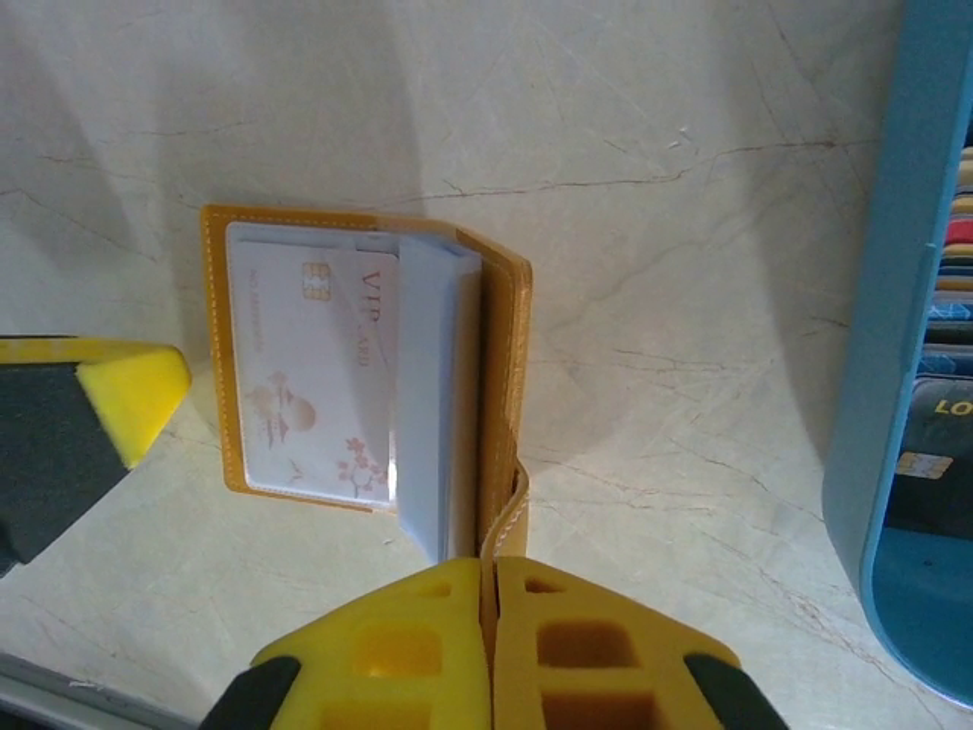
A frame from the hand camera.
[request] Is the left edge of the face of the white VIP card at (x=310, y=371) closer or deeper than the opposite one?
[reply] deeper
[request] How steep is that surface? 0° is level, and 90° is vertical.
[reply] 1 deg
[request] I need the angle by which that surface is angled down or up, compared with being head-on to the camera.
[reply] down by 20 deg
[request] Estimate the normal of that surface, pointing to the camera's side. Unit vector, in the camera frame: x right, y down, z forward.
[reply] x=-0.22, y=0.30, z=-0.93
